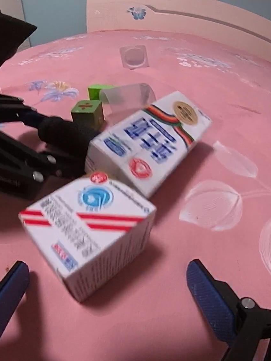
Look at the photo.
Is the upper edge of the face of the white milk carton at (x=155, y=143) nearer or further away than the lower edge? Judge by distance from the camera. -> Further away
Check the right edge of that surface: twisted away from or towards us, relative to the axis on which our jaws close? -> Away from us
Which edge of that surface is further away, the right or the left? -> The right edge
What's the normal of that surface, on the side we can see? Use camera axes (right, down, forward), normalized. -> [0.35, -0.43, -0.83]
